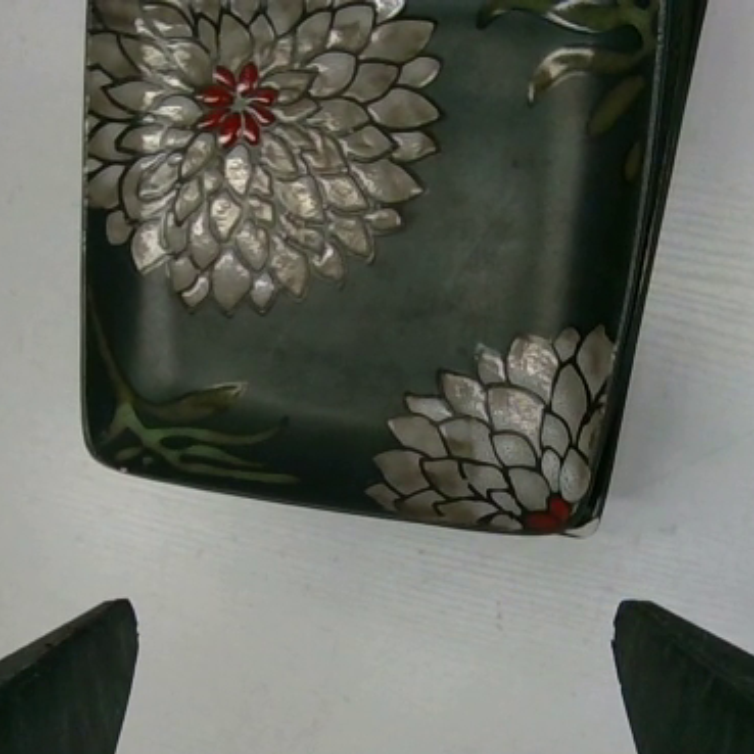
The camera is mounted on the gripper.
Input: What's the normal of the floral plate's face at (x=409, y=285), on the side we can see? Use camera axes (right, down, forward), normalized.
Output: (-0.27, 0.00, -0.96)
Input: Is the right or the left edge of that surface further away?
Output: Left
